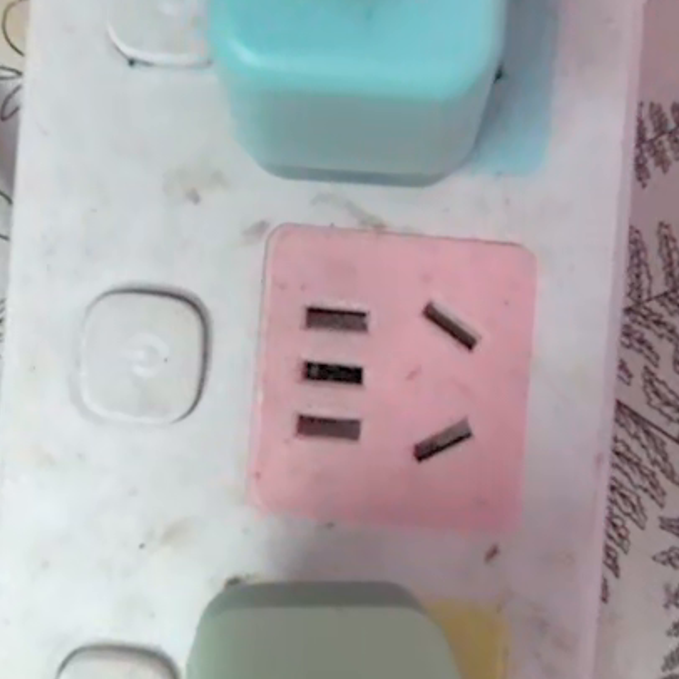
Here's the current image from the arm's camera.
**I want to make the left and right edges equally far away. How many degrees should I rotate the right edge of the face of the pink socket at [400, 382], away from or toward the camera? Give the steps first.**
Normal (right, down, forward): x=-0.01, y=0.02, z=-1.00
Result: Turn it 3 degrees toward the camera.

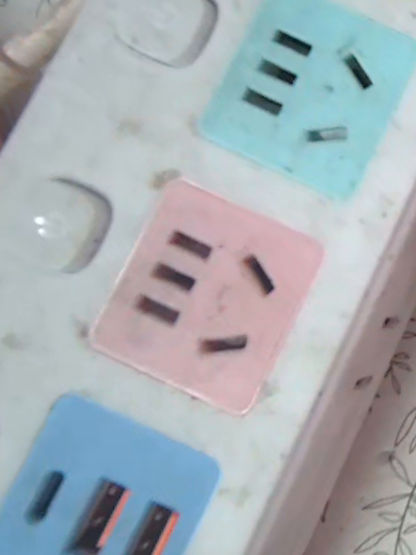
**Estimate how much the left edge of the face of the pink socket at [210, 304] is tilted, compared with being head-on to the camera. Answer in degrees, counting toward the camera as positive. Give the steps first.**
Normal (right, down, forward): x=-0.53, y=-0.04, z=-0.85
Result: -32

